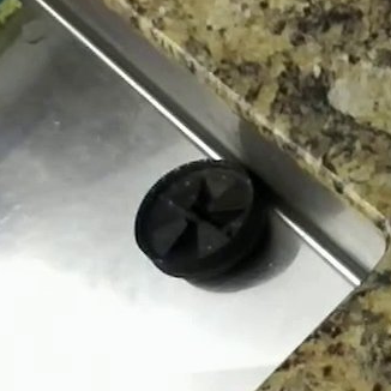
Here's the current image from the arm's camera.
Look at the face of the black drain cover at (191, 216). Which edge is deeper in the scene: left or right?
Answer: The left edge.
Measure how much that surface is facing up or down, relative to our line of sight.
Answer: Up by 32°.
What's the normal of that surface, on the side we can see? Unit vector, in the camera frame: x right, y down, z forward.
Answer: [-0.42, -0.50, -0.76]
